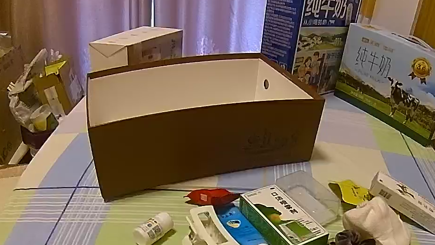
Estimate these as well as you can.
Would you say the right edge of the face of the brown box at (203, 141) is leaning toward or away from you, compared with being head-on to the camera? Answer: away
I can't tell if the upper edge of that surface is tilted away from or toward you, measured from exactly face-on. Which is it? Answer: toward
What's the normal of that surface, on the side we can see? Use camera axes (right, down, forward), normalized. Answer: (0.38, 0.47, -0.80)
